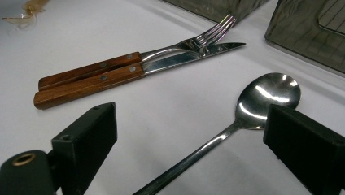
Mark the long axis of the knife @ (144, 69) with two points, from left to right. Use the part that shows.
(33, 101) and (244, 41)
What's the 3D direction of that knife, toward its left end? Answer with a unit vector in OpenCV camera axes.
(-0.94, 0.30, -0.18)
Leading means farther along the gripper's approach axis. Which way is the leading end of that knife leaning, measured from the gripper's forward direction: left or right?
right
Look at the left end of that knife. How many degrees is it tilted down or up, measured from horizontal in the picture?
down by 16°
